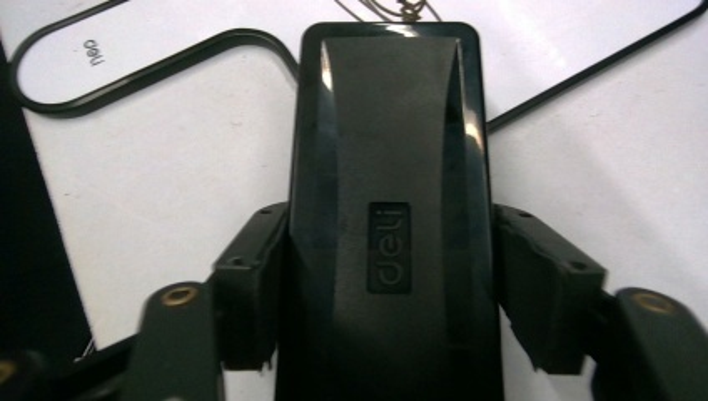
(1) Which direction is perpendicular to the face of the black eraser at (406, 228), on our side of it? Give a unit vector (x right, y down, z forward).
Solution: [-0.05, -0.26, -0.96]
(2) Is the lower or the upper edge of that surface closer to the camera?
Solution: lower
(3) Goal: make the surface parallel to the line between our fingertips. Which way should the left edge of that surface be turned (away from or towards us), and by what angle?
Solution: turn it 3° towards us
